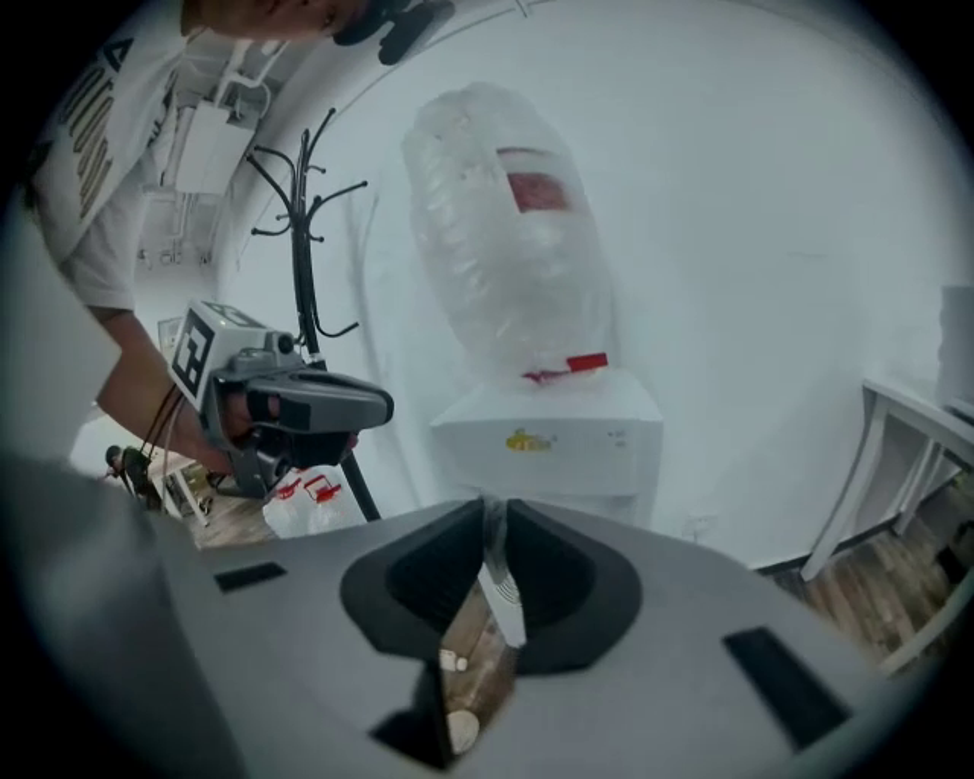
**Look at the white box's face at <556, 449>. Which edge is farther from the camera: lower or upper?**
The lower edge.

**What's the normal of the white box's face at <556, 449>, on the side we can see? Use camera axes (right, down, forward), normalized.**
(-0.38, 0.29, -0.88)

